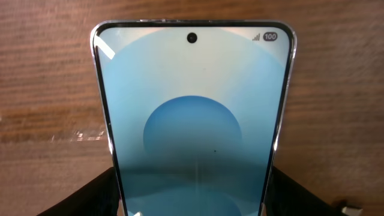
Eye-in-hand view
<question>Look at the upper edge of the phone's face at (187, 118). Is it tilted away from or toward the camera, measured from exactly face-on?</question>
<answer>toward the camera</answer>
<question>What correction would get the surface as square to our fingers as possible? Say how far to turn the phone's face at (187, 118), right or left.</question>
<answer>turn it 1° right</answer>
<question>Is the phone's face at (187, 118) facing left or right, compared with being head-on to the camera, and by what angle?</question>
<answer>2° left</answer>
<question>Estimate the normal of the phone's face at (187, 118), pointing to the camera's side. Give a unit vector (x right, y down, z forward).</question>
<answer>x=-0.02, y=0.39, z=-0.92</answer>
